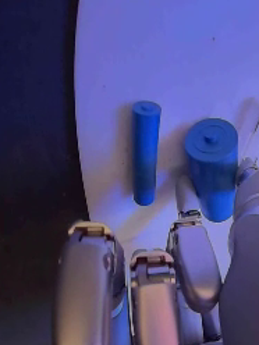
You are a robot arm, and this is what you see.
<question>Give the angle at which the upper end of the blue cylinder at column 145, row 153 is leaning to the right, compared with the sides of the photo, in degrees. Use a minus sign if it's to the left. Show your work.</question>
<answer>Ends: upper column 147, row 101; lower column 145, row 205
Result: 1</answer>
